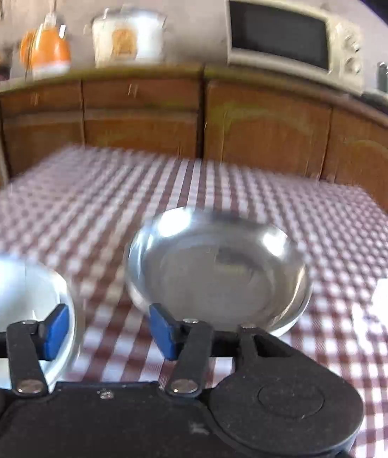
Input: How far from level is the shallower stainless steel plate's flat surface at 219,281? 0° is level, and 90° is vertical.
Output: 4°
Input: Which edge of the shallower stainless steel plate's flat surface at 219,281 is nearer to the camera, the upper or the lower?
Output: lower
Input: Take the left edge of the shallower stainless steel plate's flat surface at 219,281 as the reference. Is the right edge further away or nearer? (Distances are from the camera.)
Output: further away
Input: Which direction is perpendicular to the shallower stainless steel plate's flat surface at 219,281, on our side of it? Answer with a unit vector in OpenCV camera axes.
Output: [0.08, -0.82, -0.57]
